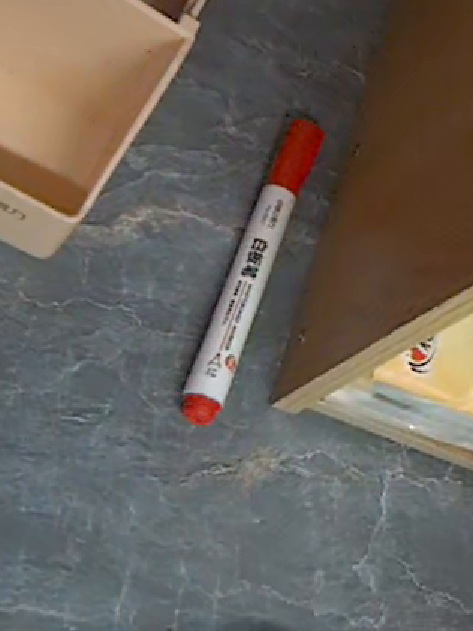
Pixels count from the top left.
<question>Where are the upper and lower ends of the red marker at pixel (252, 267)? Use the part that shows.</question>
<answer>(307, 119) and (193, 422)</answer>
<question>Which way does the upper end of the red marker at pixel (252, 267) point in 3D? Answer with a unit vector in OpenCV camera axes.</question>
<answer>(0.31, -0.86, 0.39)</answer>
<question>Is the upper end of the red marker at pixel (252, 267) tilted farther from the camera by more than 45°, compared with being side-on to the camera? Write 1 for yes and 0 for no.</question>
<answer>0</answer>
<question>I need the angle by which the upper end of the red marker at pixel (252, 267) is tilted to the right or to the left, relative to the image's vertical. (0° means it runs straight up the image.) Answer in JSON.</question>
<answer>{"direction": "right", "degrees": 21}</answer>
